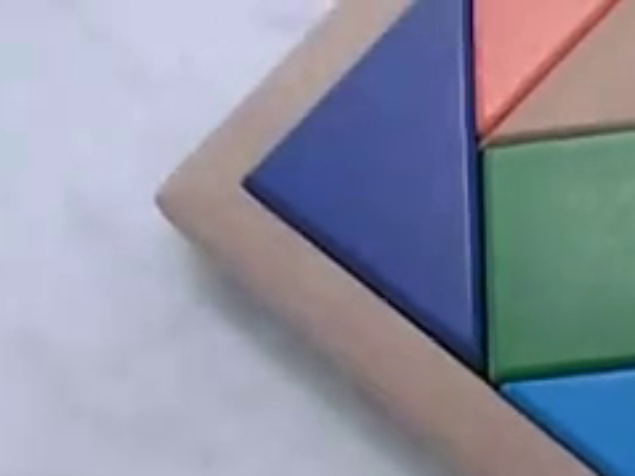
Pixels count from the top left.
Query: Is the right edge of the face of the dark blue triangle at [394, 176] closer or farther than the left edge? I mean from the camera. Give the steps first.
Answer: Normal (right, down, forward): x=-0.38, y=-0.47, z=-0.79
Result: Closer.
